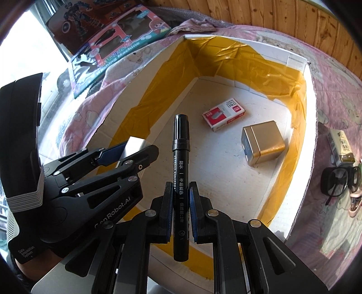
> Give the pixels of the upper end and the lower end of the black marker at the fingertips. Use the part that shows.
(x=180, y=114) and (x=181, y=261)
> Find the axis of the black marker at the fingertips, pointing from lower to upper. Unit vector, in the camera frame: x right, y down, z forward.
[-0.01, -0.96, 0.28]
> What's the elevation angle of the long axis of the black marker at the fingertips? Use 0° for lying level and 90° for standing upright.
7 degrees
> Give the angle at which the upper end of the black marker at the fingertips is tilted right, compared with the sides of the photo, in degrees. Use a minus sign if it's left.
0
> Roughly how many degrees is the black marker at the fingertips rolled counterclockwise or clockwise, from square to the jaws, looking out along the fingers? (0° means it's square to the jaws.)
0 degrees
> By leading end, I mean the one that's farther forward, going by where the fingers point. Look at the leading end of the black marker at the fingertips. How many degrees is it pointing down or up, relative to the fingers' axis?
up by 60 degrees
